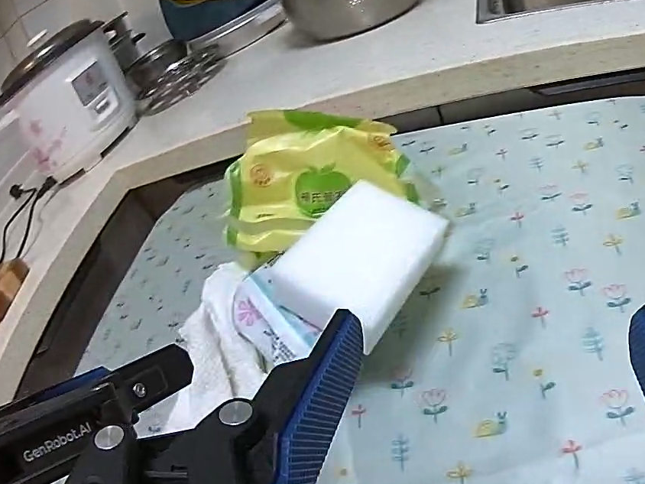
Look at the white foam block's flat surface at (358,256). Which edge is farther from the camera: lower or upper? Upper
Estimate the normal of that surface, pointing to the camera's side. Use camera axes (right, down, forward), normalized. x=0.04, y=-0.63, z=-0.78
